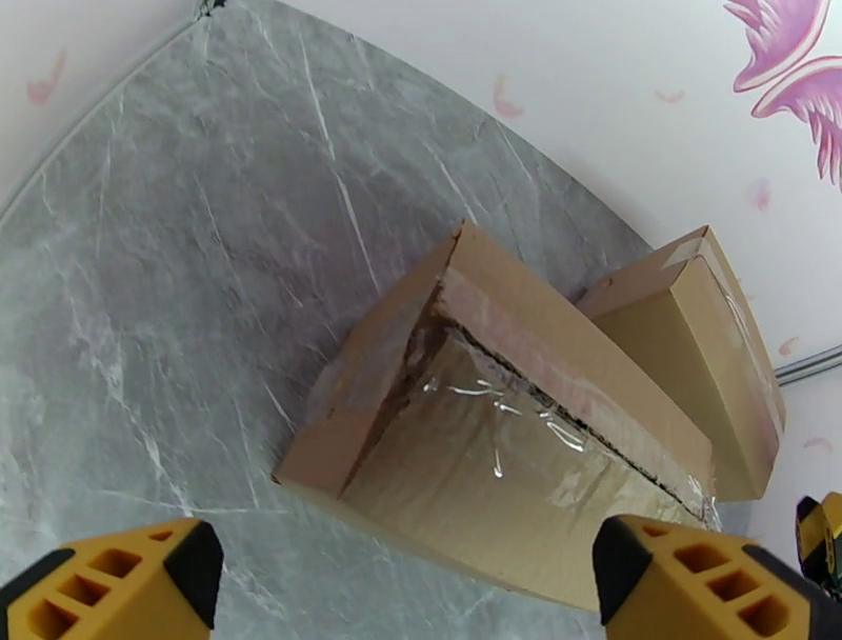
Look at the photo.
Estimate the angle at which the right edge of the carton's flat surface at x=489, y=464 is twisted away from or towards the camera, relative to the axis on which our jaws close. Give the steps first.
Normal (right, down, forward): (0.34, -0.05, -0.94)
Line between the fingertips: (1.00, 0.00, 0.03)
Result: 18° away from the camera

